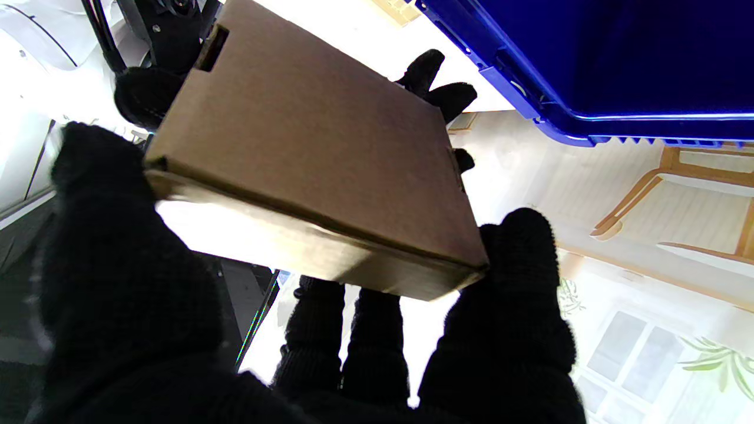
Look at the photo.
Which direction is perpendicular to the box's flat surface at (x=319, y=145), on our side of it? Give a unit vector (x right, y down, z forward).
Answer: x=0.48, y=-0.58, z=-0.66
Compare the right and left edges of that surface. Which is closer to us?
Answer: Left.
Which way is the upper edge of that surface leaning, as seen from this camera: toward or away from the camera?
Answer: Away.
